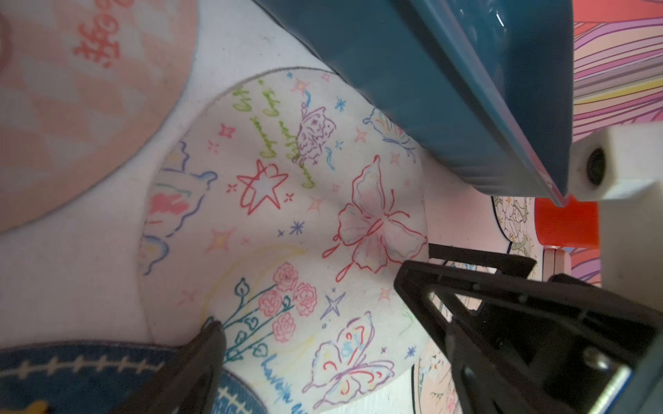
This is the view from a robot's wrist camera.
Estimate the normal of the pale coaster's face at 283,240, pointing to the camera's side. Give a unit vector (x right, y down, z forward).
x=0.61, y=-0.01, z=-0.80
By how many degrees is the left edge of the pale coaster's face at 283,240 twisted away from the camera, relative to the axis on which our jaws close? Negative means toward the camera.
-38
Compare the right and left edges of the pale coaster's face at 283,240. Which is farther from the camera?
Right
